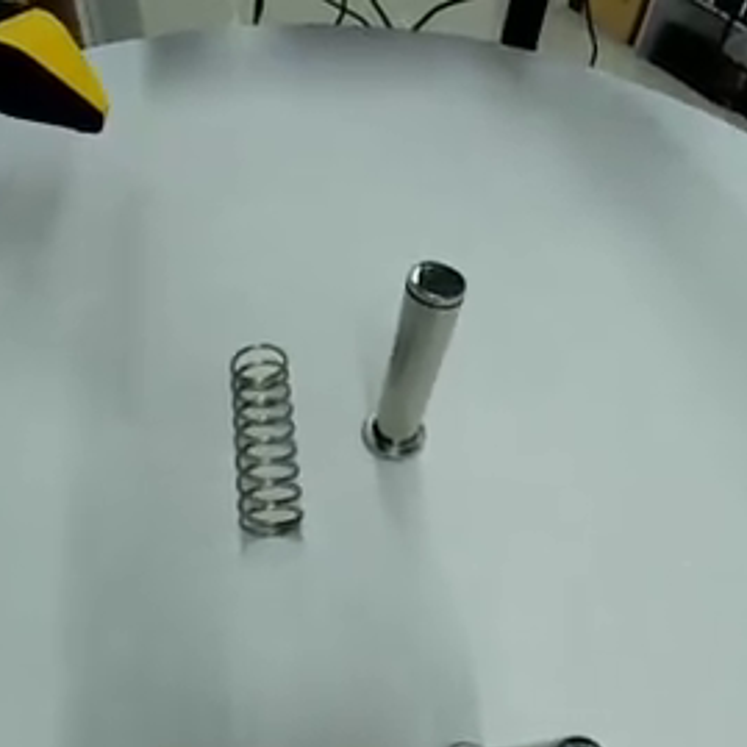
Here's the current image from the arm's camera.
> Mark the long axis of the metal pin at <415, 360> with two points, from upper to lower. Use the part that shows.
<441, 263> and <388, 458>
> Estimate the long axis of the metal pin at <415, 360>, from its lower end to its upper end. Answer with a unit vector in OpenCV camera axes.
[0.12, -0.62, -0.78]
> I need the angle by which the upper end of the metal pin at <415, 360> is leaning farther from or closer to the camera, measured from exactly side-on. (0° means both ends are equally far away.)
Closer by 51°
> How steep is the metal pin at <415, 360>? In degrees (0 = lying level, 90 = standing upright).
88°
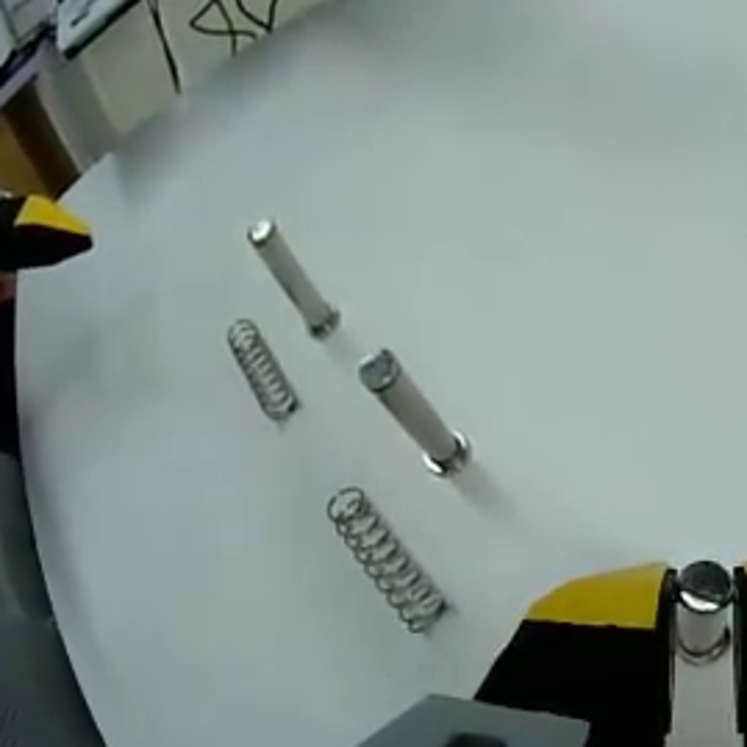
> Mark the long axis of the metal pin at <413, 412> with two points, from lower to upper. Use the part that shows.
<459, 466> and <369, 356>
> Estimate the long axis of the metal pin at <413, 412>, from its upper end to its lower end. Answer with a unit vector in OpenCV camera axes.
[0.42, 0.50, 0.75]
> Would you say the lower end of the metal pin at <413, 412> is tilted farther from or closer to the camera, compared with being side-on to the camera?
Farther
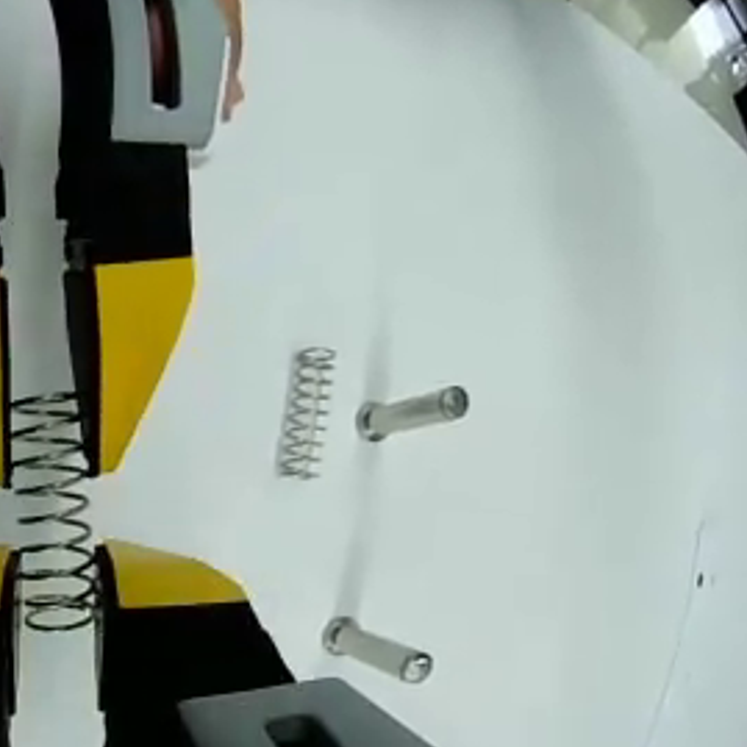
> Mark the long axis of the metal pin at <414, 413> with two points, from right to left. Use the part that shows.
<468, 399> and <359, 425>
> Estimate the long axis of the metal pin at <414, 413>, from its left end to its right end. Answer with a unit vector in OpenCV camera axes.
[0.53, -0.17, -0.83]
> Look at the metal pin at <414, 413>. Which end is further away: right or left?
Left
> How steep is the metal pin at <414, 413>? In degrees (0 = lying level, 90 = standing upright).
89°
